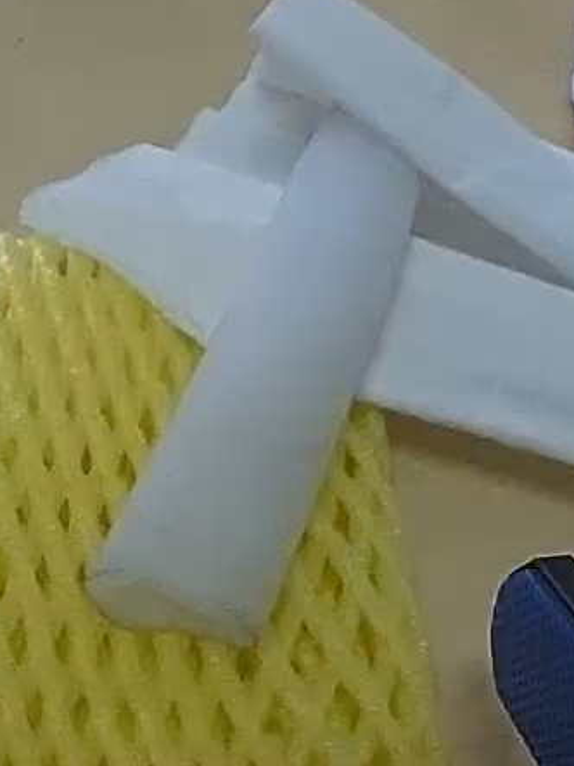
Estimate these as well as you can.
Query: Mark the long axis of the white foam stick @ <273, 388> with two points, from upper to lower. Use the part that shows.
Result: <370, 127> and <165, 644>
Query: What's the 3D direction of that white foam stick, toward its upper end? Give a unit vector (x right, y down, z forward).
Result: x=0.28, y=-0.72, z=0.63
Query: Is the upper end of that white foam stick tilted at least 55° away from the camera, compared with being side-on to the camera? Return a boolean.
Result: false
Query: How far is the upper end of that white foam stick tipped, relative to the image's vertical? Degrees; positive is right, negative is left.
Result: 22
